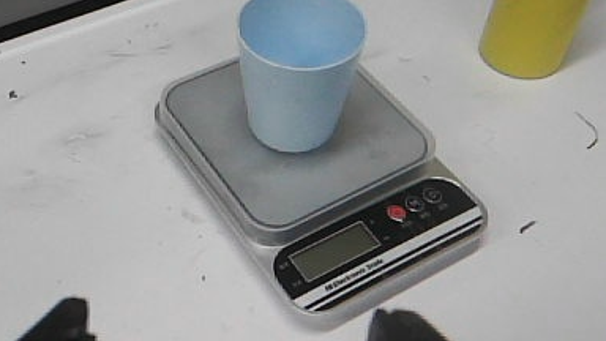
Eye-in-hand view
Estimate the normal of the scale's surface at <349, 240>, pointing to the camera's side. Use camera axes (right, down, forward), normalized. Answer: x=0.15, y=-0.58, z=-0.80
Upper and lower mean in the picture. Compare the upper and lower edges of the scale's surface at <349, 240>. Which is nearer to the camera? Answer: The lower edge
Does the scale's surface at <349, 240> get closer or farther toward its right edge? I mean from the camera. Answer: Farther
